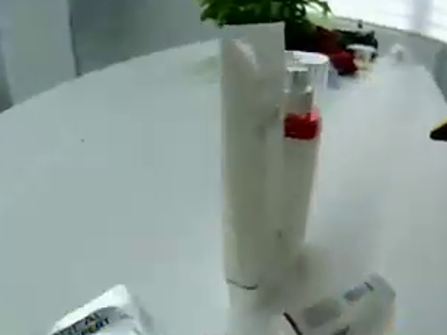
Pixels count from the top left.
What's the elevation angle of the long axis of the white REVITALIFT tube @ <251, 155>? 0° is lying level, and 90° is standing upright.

88°

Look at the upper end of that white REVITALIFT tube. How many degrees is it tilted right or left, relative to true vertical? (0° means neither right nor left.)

0°

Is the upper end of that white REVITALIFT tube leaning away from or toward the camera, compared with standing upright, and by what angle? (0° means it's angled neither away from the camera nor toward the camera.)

2° away from the camera

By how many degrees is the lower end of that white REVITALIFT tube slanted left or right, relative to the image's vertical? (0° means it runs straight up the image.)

2° left

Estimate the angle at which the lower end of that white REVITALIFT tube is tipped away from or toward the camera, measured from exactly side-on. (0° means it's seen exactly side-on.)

32° away from the camera

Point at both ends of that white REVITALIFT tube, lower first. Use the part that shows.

<246, 289> and <257, 22>

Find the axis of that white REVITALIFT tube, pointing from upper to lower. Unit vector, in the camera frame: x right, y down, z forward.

(0.02, 0.88, 0.48)

